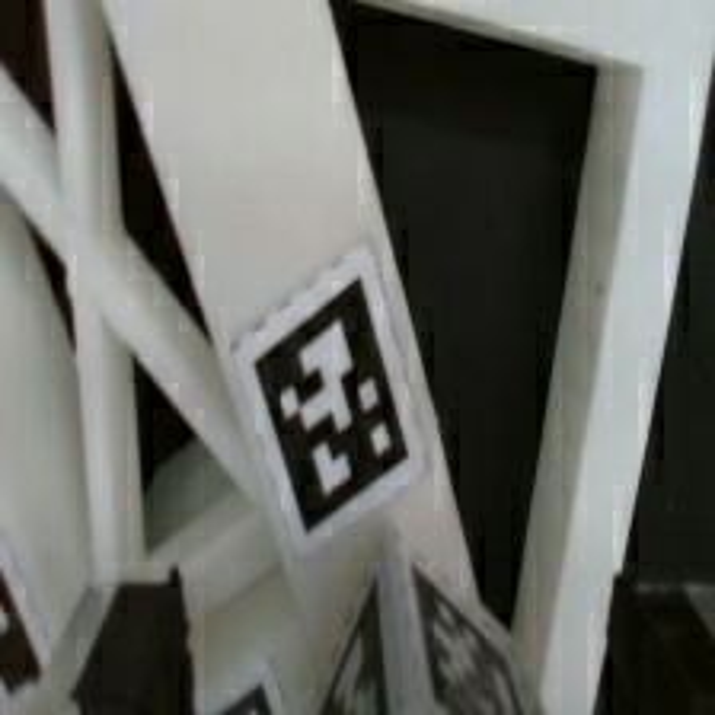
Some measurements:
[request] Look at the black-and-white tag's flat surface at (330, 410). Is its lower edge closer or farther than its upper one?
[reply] farther
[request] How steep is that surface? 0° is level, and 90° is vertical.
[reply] 2°
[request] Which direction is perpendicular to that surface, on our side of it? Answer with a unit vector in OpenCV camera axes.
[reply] x=-0.02, y=0.29, z=-0.96
